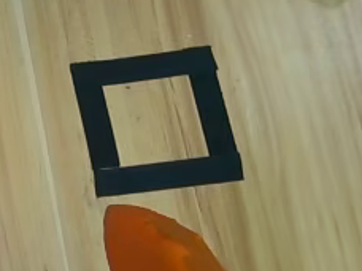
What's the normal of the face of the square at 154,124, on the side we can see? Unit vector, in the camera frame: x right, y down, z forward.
[0.33, -0.31, -0.89]
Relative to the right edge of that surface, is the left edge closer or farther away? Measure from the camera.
Closer.
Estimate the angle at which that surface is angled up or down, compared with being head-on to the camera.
Up by 20°.
